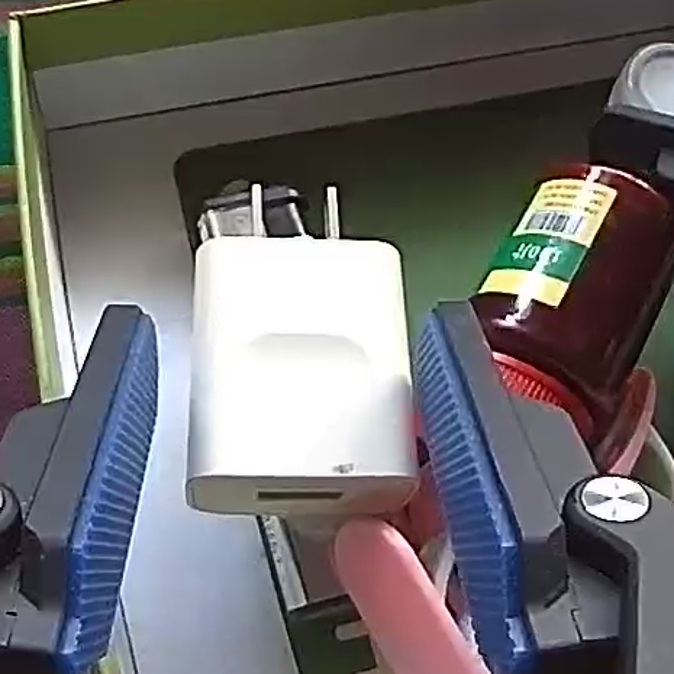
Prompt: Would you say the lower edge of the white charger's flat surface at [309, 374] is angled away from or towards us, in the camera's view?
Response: towards us

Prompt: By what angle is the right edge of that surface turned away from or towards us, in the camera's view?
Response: 6° away from us

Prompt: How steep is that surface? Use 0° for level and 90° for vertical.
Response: 0°

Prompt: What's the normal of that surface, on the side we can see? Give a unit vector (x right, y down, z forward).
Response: x=0.12, y=-0.42, z=-0.90

